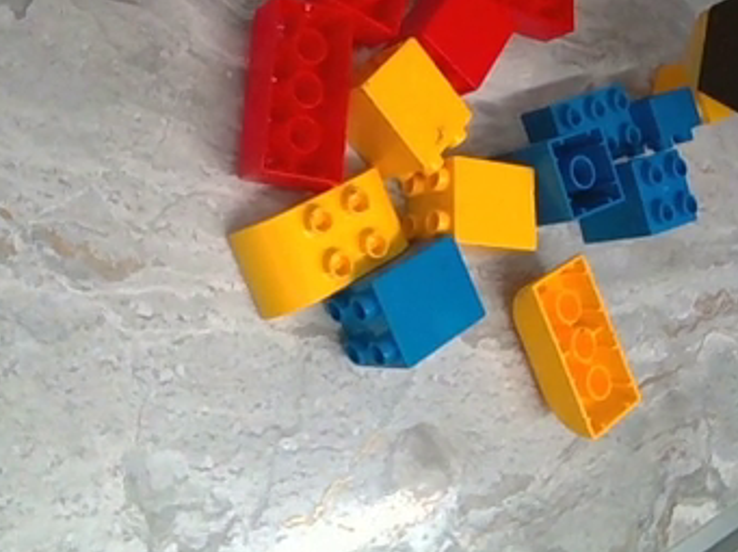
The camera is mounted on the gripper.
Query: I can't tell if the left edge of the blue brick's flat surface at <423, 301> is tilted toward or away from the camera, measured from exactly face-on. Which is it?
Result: Toward.
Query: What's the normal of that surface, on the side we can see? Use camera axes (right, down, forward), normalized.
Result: x=0.50, y=-0.05, z=-0.86
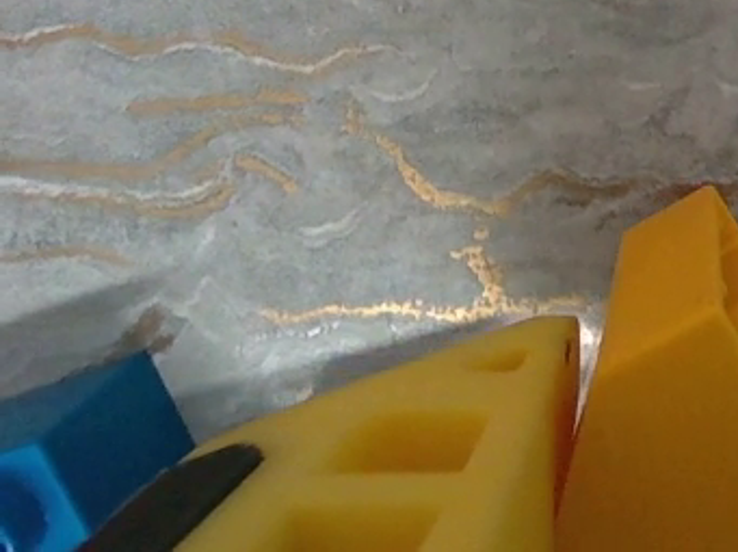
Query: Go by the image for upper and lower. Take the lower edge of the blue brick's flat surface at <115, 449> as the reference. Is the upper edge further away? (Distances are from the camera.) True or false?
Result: True.
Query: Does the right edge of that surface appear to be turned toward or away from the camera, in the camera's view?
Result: Away.
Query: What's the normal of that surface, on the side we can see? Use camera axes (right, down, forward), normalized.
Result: x=0.84, y=-0.30, z=-0.46
